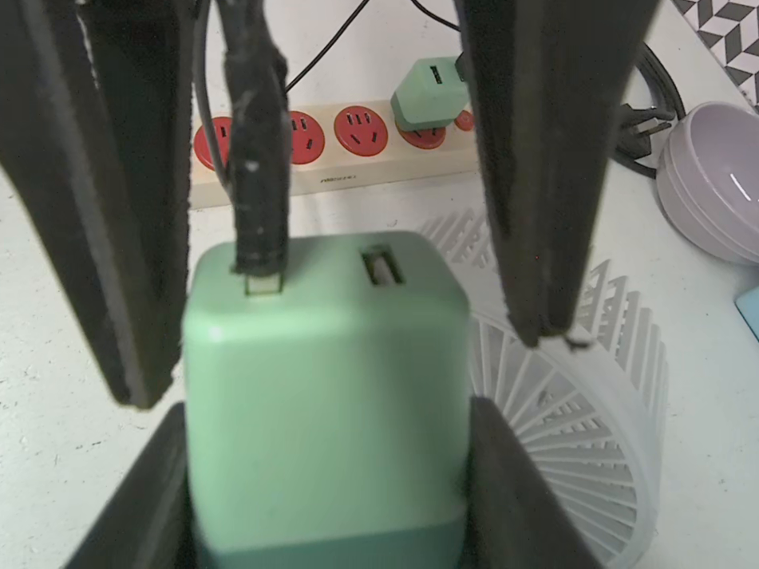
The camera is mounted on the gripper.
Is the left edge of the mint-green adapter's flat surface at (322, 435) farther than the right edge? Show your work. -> Normal (right, down, forward): x=0.23, y=0.36, z=-0.90
Result: No
